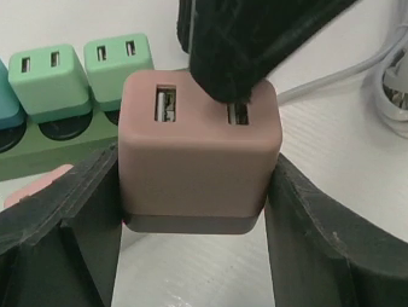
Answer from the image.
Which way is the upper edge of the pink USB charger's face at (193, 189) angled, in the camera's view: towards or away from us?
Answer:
towards us
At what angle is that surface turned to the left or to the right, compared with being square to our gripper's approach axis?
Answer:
0 degrees
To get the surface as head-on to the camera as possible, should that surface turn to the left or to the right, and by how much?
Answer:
turn it to the right by 3 degrees
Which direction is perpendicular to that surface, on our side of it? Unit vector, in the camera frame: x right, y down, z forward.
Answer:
x=-0.02, y=0.74, z=-0.68
